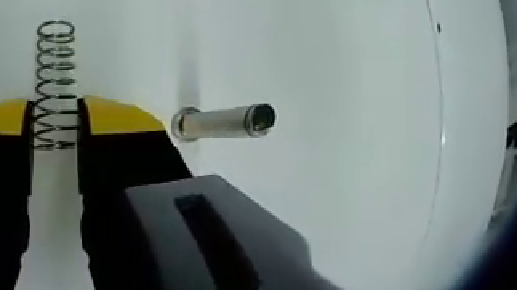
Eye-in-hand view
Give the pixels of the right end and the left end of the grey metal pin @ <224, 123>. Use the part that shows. <276, 118> and <171, 125>
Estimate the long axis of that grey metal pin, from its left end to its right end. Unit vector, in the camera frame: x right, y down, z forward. (0.63, 0.04, -0.78)
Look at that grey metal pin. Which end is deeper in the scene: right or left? Left.
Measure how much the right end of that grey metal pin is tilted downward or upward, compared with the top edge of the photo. 4 deg up.
